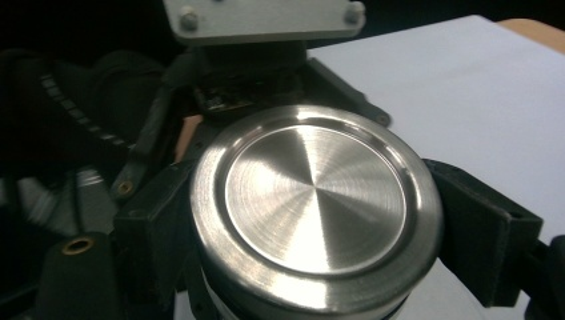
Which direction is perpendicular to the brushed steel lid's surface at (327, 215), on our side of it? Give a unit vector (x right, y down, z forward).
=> x=0.06, y=-0.62, z=-0.78
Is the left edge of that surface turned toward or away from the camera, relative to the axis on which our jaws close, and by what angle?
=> Toward by 3 degrees
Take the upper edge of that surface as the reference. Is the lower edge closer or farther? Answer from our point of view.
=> Closer
